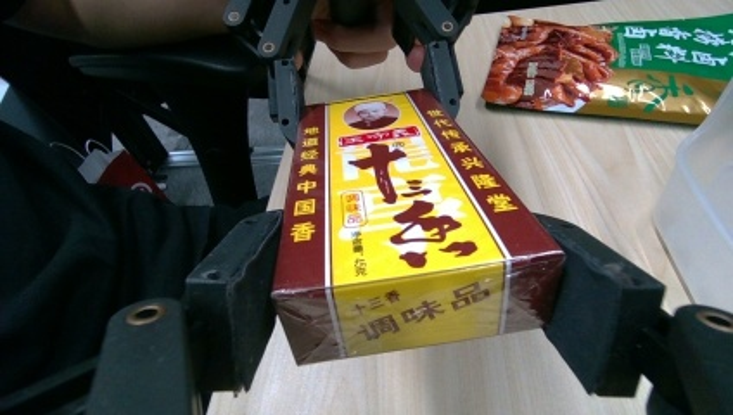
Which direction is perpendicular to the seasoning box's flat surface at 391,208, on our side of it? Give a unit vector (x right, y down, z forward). x=-0.10, y=-0.78, z=-0.62
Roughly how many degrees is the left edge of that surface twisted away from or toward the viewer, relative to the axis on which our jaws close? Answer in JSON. {"direction": "away", "degrees": 6}
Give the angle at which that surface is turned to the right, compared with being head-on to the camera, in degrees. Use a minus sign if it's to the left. -5
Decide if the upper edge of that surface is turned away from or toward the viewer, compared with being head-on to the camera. Away.
